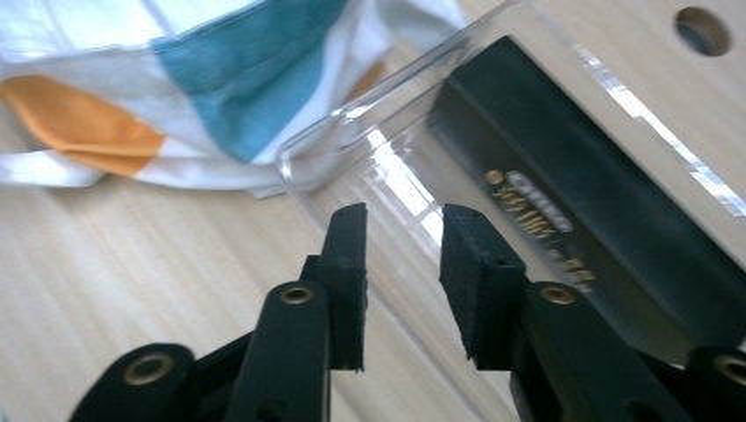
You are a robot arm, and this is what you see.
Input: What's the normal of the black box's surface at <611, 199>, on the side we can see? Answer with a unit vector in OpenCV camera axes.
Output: (0.04, -0.22, -0.97)
